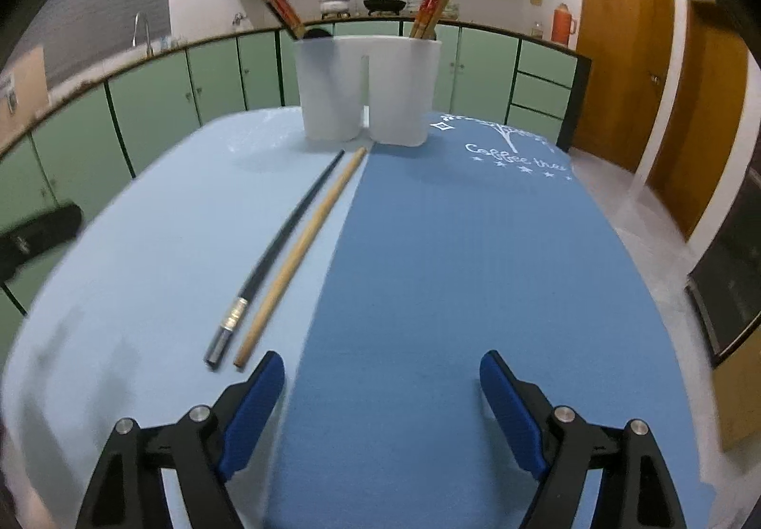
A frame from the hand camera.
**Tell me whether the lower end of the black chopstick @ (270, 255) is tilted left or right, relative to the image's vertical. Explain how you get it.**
Ends: lower (208, 367); upper (344, 150)
Result: left

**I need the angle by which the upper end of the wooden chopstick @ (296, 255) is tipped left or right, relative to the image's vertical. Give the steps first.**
Ends: upper (364, 148); lower (238, 367)
Result: 30° right

